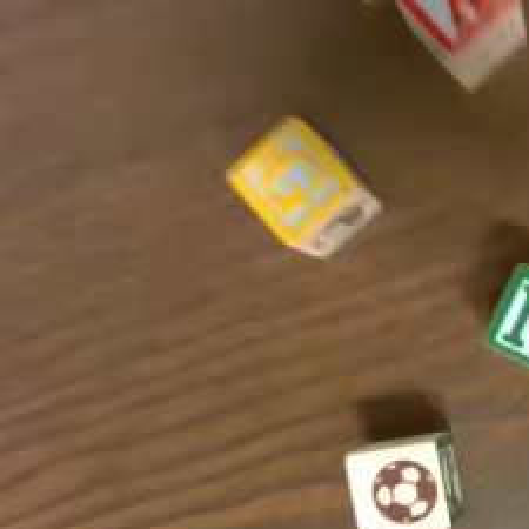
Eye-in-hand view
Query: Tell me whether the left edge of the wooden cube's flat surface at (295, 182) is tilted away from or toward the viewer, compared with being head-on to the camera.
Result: Away from the viewer
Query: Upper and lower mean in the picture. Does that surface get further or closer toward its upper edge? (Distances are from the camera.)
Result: Further
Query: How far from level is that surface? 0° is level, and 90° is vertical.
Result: 1°
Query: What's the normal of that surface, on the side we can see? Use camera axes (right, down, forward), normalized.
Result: (-0.37, -0.10, -0.92)
